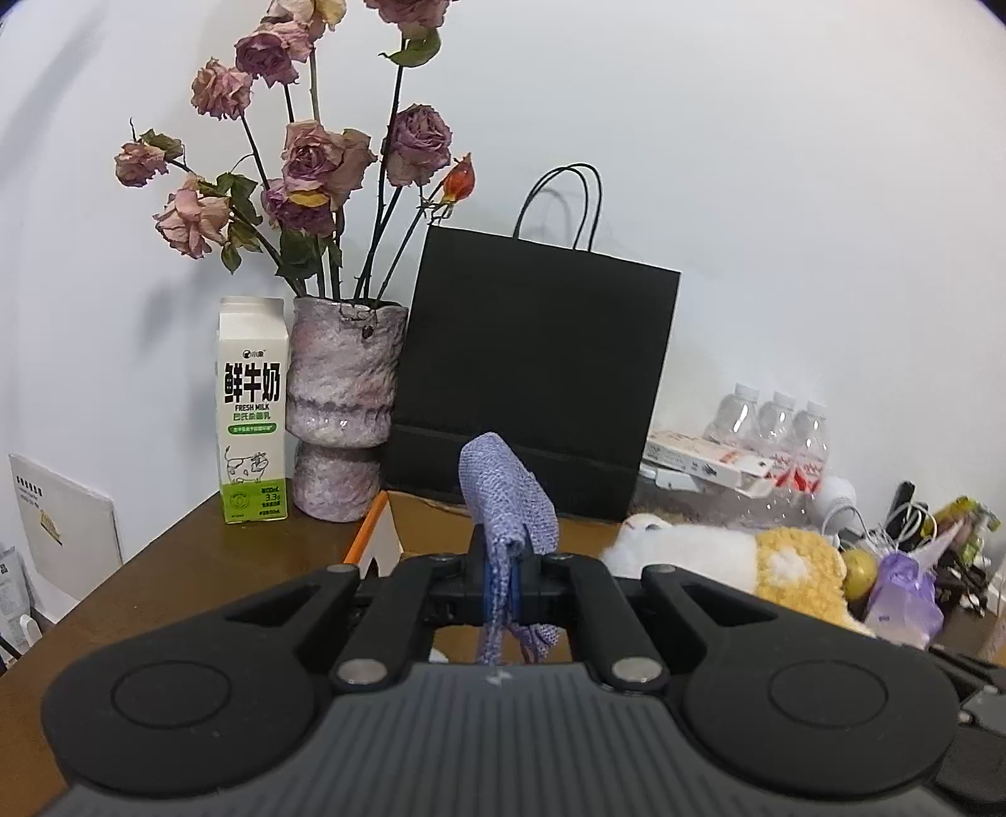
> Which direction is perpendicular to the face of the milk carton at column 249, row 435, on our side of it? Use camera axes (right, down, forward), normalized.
(0.58, 0.26, -0.77)
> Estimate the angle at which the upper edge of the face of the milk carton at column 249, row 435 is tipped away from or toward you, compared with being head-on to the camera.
toward by 18°
